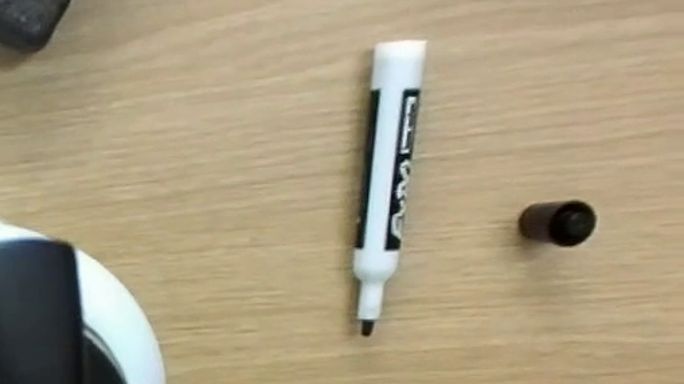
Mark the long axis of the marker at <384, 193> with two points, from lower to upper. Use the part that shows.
<367, 336> and <403, 41>

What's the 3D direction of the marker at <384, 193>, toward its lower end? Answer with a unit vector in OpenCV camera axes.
[-0.05, 1.00, 0.05]

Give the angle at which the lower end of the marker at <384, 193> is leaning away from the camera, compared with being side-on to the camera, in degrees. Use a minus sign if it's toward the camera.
3

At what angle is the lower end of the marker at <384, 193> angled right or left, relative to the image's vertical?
Left by 7°.

